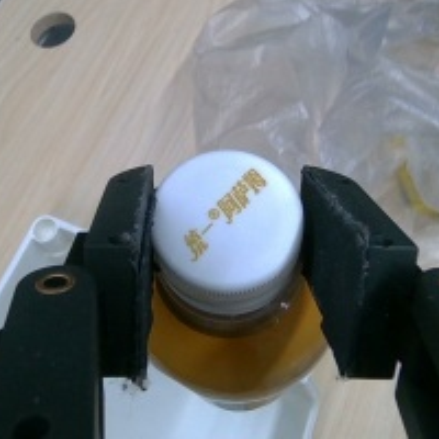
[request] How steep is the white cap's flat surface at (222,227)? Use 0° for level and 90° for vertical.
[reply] 4 degrees
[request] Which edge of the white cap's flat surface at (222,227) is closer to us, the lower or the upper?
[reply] the lower edge
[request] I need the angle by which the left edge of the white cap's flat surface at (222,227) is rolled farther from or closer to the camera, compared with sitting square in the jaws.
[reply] farther from the camera by 4 degrees
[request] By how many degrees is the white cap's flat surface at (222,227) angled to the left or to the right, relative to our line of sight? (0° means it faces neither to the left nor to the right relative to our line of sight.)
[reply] 0 degrees
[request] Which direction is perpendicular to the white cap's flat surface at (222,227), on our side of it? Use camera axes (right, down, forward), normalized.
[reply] [0.00, -0.31, -0.95]
